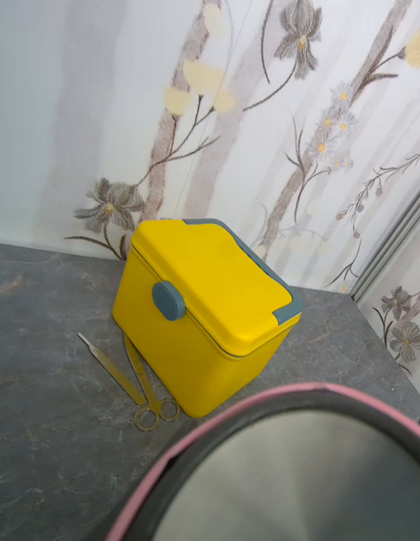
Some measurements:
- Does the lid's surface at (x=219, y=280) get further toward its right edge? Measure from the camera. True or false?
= true
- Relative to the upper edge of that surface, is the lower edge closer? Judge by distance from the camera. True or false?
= true
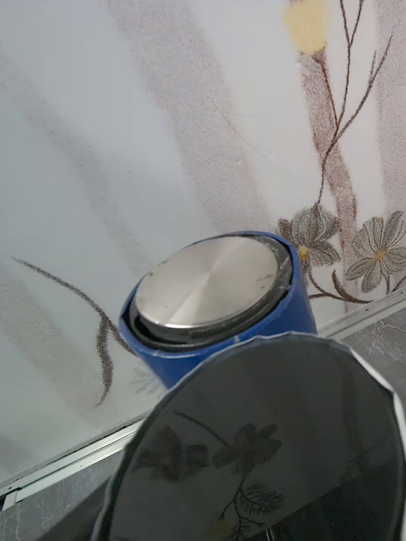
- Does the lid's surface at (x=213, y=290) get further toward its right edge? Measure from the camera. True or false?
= false
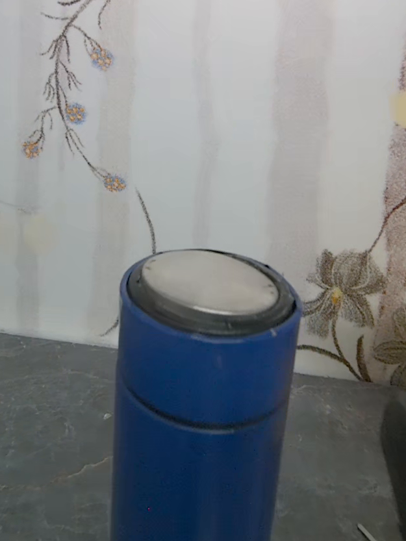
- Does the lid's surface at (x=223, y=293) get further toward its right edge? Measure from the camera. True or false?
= true
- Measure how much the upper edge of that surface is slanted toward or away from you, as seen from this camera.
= away by 63 degrees
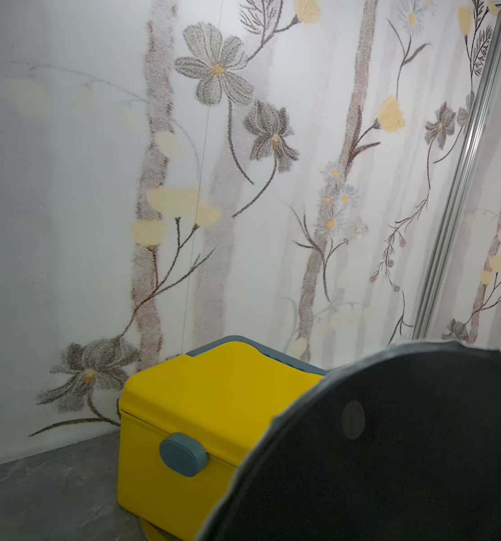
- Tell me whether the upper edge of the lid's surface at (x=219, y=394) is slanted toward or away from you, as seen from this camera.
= away
